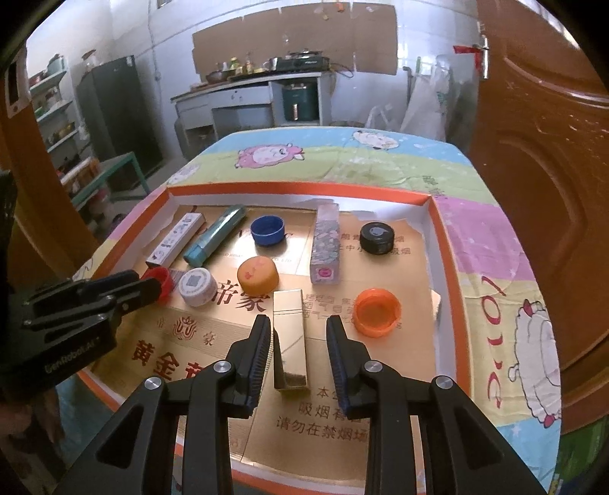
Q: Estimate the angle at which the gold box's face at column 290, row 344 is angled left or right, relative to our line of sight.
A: Left by 7 degrees
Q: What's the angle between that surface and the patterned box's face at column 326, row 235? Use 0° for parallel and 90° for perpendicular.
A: 11 degrees
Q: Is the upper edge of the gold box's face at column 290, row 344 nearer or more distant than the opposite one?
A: More distant
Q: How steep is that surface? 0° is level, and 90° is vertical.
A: 6 degrees
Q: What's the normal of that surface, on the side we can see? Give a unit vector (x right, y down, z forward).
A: (-0.07, -0.64, -0.76)
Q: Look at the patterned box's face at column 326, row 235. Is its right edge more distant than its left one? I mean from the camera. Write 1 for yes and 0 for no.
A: 0
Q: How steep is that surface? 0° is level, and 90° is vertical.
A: 6 degrees
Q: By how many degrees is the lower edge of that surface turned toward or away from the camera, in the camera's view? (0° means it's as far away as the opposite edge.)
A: Toward the camera by 52 degrees
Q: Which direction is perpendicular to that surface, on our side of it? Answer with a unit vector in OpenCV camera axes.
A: (-0.16, -0.75, -0.64)
